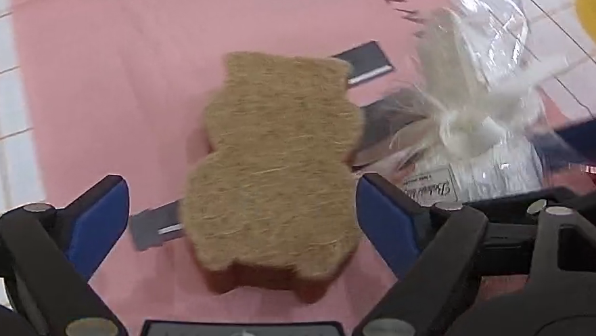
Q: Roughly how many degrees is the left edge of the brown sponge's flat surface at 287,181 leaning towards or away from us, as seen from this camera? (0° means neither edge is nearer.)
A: 4° towards us
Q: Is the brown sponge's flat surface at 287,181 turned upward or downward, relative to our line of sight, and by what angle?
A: 31° upward
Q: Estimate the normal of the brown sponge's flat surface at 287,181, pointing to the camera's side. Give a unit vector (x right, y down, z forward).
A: (0.07, -0.54, -0.84)
